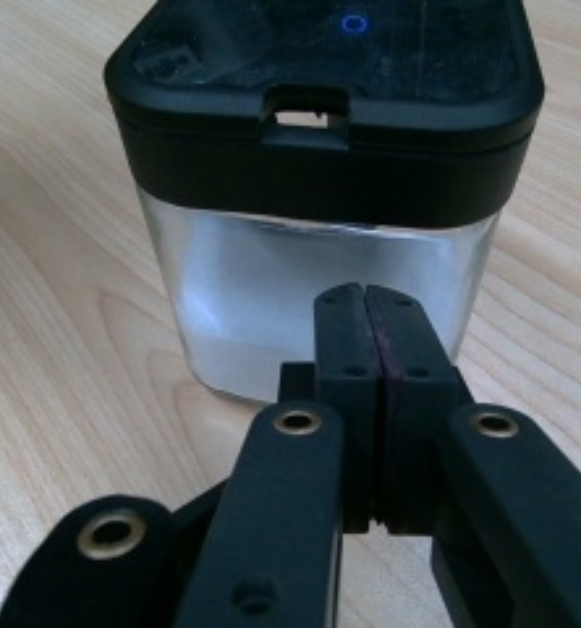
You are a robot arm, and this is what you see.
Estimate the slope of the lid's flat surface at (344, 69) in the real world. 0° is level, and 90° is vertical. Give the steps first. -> Normal (right, down, forward): (-0.03, -0.65, -0.76)
Up: (-0.04, -0.67, -0.74)
Result: 2 deg.
